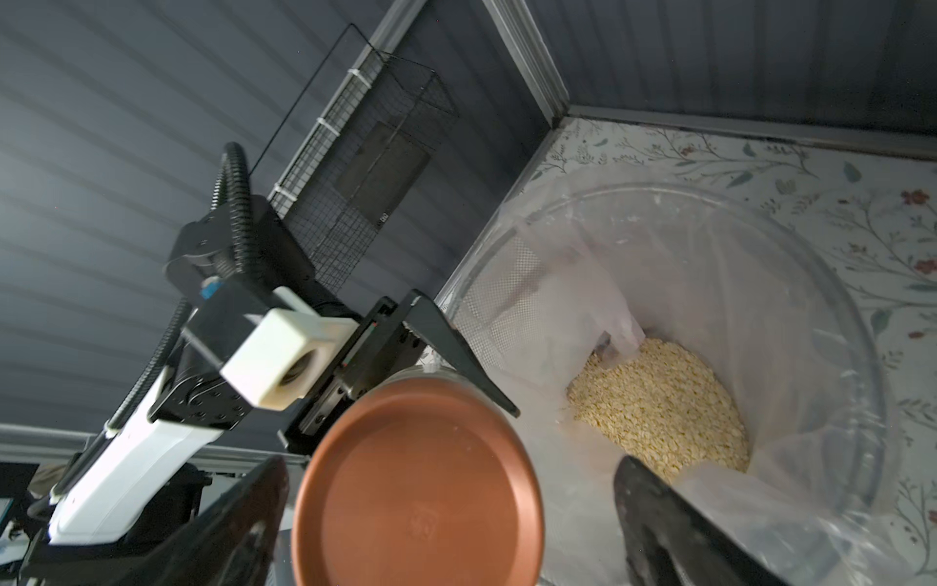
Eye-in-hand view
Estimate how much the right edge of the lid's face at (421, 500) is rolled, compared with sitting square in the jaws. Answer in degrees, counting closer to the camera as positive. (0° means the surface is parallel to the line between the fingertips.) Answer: 1
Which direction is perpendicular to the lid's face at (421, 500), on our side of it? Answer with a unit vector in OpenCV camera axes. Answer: x=0.02, y=-0.13, z=-0.99
